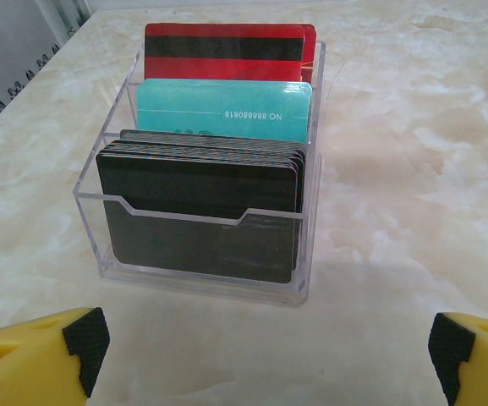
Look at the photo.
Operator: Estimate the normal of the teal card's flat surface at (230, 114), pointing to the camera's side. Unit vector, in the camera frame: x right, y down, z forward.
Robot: x=-0.23, y=0.10, z=-0.97
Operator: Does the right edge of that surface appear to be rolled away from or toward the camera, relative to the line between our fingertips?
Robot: Toward.
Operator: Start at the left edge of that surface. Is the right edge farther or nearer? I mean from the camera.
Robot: Nearer.
